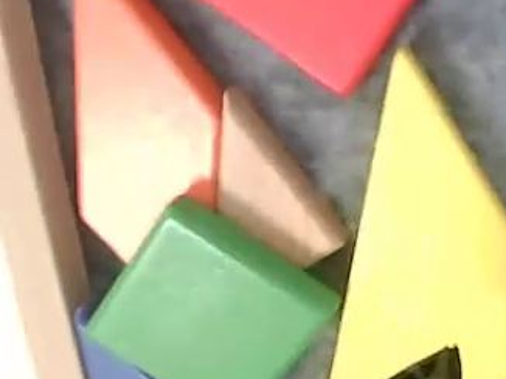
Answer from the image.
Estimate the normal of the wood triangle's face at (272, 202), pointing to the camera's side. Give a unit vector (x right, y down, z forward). [-0.31, 0.33, -0.89]
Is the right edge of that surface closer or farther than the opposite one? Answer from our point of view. Closer.
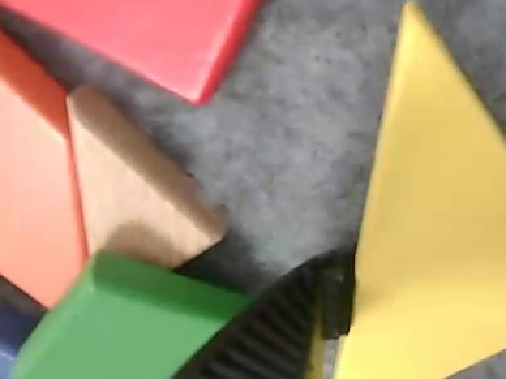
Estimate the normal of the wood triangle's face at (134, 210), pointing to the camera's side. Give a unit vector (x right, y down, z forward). [-0.28, 0.56, -0.77]
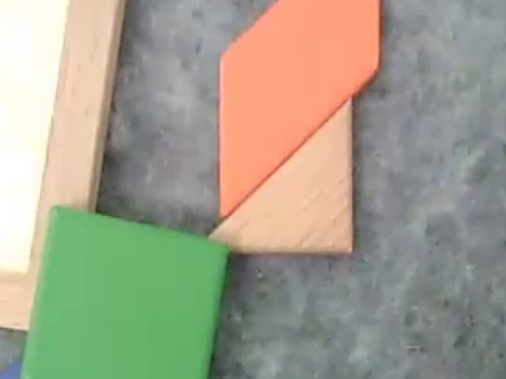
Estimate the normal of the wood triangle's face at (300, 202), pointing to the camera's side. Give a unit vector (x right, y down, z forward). [0.06, -0.23, -0.97]
